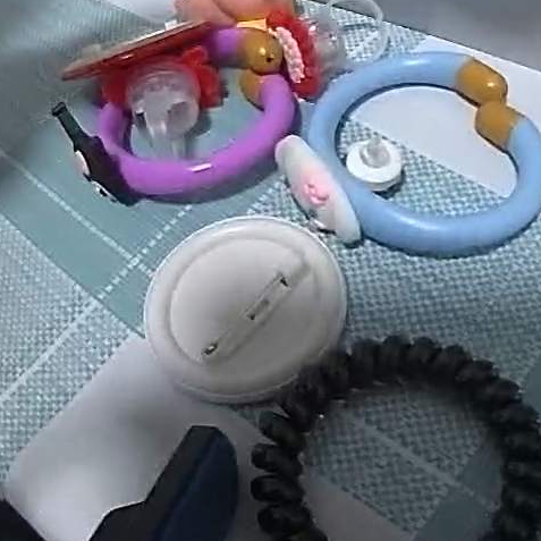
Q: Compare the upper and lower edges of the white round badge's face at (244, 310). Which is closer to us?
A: the lower edge
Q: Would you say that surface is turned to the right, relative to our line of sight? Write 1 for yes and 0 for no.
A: 0
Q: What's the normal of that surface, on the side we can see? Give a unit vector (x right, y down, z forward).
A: [-0.24, -0.53, -0.81]
